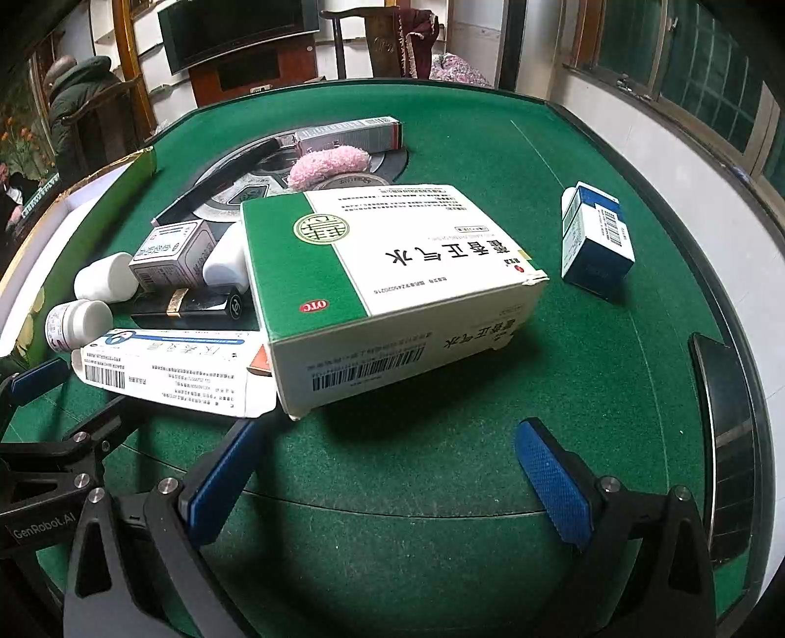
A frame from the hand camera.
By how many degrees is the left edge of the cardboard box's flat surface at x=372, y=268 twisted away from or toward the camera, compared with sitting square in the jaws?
5 degrees toward
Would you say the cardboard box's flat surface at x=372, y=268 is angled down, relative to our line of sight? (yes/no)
no
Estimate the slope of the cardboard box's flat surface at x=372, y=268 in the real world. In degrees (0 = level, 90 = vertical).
8 degrees
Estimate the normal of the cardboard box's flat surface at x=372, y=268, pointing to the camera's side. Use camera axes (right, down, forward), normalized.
[0.11, -0.65, -0.75]
